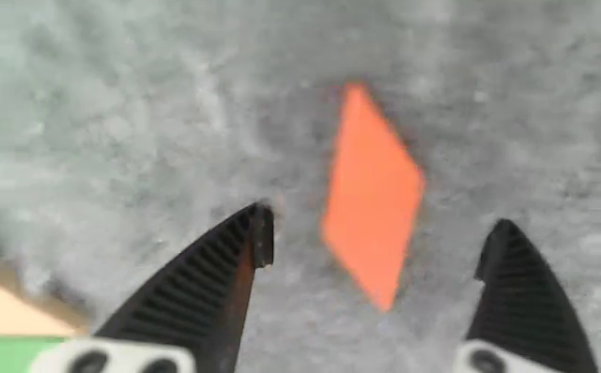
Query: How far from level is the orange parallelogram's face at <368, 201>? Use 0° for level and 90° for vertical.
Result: 1 deg
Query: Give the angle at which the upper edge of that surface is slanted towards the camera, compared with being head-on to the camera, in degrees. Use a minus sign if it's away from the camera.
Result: 29
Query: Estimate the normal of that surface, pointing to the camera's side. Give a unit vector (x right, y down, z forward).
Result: (-0.06, 0.45, -0.89)
